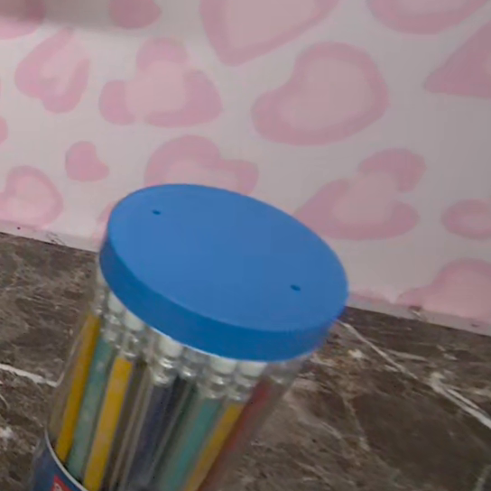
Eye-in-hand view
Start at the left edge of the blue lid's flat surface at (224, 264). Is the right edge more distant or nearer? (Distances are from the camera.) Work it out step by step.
Normal (right, down, forward): [0.31, -0.75, -0.58]
Result: More distant.

